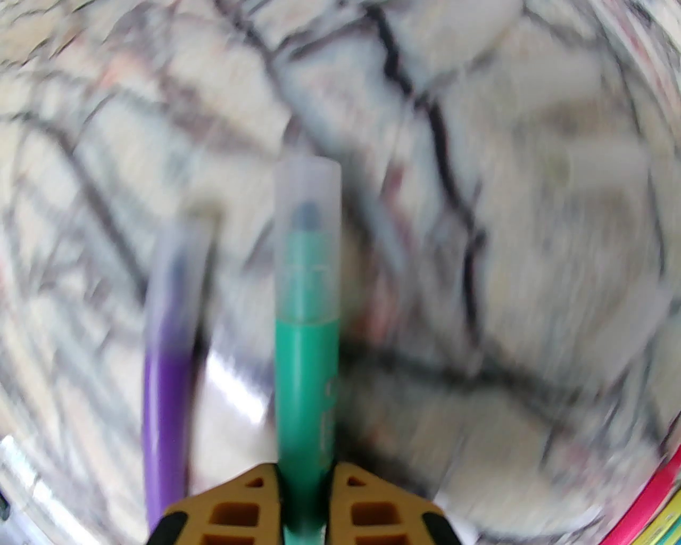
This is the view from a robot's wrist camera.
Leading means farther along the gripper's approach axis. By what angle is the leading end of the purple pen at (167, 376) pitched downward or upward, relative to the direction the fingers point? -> Up by 66 degrees
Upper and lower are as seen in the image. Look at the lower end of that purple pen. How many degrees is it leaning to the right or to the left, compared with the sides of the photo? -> Left by 4 degrees
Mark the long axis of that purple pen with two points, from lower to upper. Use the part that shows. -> (167, 530) and (187, 216)
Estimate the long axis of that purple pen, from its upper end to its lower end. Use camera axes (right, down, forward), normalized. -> x=-0.18, y=0.98, z=0.04
